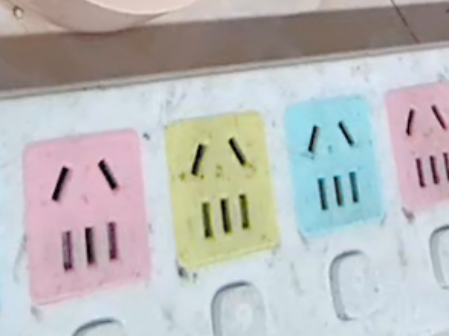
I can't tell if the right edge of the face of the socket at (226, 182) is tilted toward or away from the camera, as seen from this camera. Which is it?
away
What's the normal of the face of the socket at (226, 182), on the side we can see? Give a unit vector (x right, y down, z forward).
[0.59, -0.06, -0.81]
